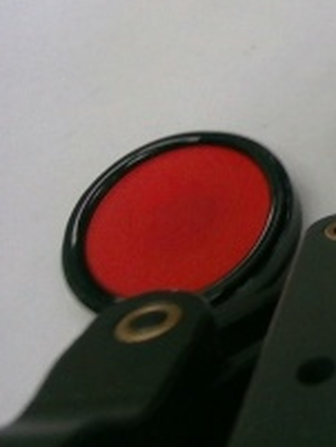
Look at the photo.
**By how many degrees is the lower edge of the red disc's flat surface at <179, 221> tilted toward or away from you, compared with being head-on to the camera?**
33° toward

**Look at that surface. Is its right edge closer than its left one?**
yes

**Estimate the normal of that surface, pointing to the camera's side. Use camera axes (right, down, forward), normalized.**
(-0.45, -0.49, -0.75)

